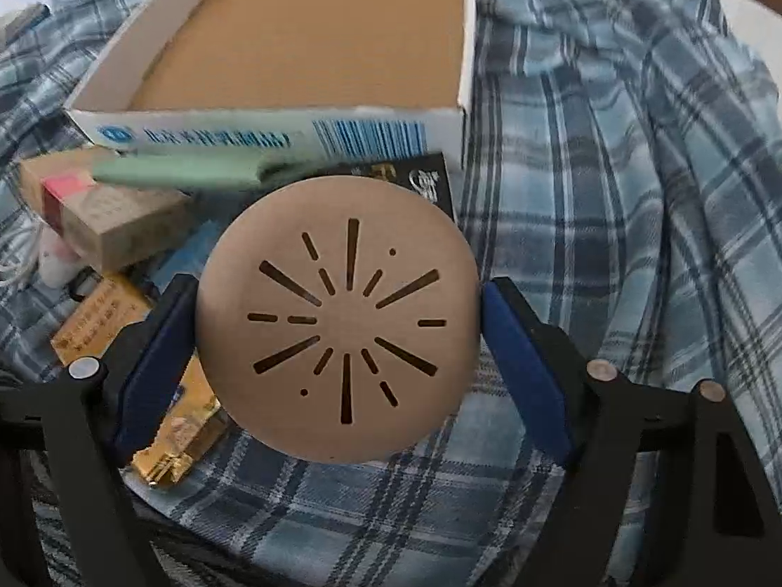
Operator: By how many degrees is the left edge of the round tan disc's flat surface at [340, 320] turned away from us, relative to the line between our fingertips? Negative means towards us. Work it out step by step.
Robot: Normal (right, down, forward): [0.18, -0.04, -0.98]
Line between the fingertips: [0.99, -0.02, 0.13]
Result: -3
